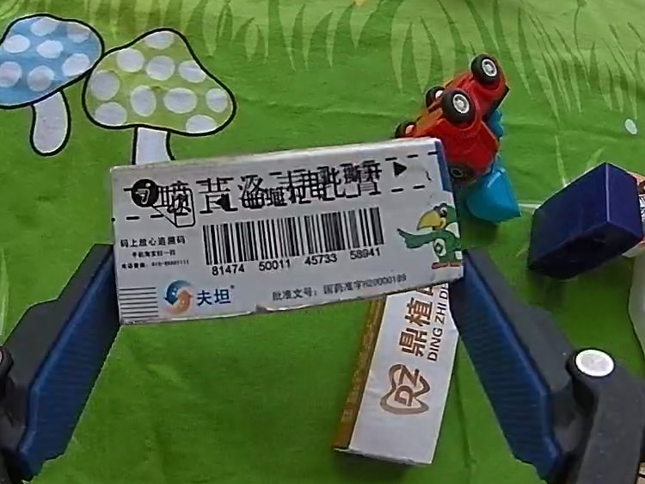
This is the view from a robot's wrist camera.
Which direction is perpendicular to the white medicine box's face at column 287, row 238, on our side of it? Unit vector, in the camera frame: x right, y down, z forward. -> x=0.18, y=-0.08, z=-0.98
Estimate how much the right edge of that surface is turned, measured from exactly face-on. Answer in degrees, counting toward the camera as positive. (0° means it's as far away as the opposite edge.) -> -7
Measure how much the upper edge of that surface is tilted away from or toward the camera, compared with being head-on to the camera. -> 5° away from the camera
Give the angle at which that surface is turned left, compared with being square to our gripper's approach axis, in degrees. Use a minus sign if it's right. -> -7
